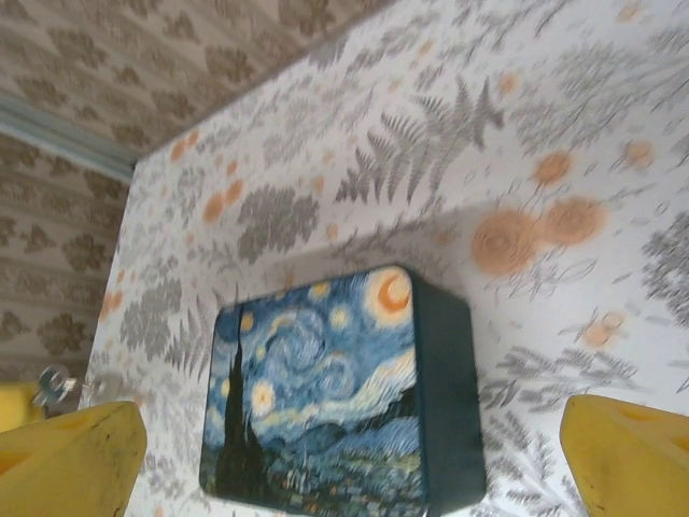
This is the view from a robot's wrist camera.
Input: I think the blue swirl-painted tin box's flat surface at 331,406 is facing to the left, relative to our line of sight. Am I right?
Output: yes
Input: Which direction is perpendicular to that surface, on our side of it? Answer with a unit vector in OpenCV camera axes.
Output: [-0.63, -0.27, -0.73]
